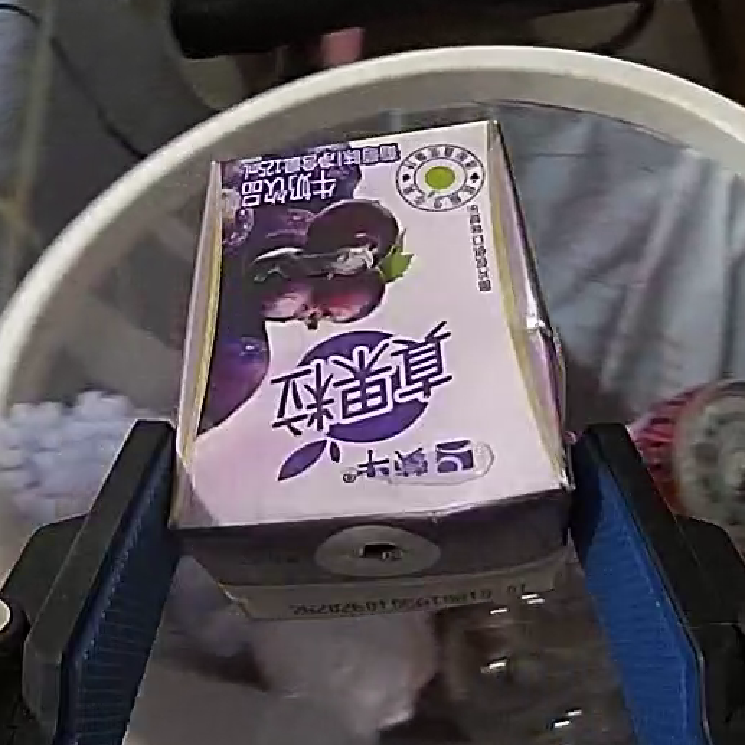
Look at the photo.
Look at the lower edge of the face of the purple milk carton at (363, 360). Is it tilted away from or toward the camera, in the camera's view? toward
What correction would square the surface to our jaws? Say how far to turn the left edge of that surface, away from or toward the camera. turn it 7 degrees toward the camera
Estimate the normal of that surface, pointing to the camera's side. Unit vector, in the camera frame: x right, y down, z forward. (-0.12, -0.56, -0.82)
